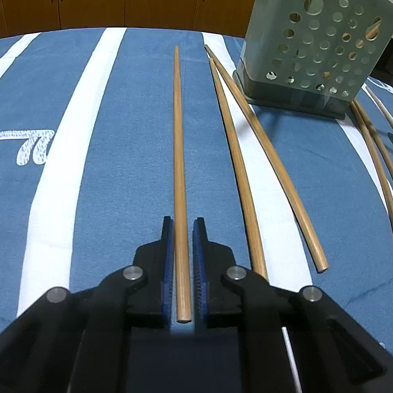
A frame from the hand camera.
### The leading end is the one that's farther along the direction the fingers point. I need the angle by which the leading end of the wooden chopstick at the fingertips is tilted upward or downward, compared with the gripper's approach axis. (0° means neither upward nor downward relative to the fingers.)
upward by 35 degrees

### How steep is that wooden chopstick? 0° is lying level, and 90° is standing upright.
1 degree

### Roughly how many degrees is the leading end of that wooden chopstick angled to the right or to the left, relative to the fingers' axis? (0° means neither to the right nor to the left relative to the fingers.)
to the left by 2 degrees

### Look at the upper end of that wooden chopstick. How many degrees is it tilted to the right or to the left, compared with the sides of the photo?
to the left by 1 degree

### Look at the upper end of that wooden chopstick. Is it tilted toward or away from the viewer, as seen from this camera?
away from the viewer

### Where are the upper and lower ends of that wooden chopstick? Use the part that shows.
x=176, y=46 and x=183, y=323

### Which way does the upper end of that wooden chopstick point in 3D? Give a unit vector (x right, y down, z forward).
x=-0.06, y=-0.84, z=0.54

